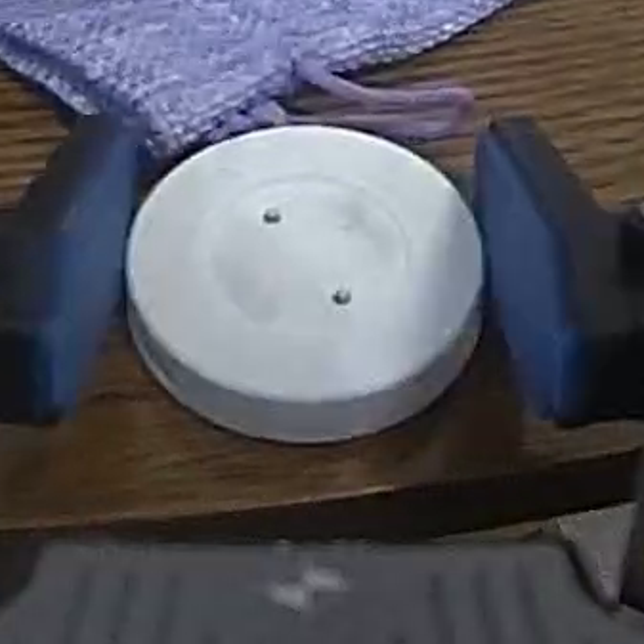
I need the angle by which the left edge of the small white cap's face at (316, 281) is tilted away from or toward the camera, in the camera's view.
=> 3 degrees toward
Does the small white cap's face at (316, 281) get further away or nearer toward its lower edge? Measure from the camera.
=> nearer
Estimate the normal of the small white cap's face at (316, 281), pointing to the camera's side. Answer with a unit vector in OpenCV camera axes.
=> (0.05, -0.31, -0.95)
